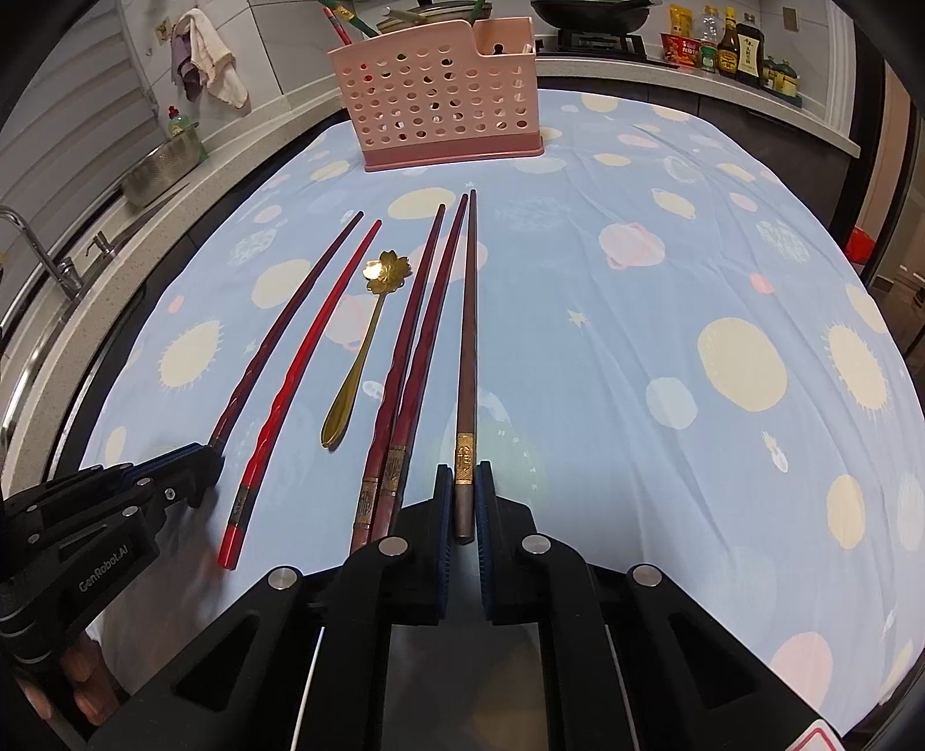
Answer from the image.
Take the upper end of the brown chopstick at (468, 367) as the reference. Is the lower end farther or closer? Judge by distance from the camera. closer
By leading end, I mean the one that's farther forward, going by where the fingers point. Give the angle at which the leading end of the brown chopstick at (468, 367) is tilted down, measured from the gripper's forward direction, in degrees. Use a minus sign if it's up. -42
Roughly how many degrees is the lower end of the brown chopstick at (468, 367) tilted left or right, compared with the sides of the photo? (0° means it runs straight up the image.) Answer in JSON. {"direction": "left", "degrees": 2}
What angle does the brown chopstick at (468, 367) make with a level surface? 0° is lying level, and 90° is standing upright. 1 deg
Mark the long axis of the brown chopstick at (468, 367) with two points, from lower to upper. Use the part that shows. (462, 545) and (473, 190)
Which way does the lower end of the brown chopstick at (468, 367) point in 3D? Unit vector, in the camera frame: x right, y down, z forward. x=-0.03, y=0.82, z=-0.58
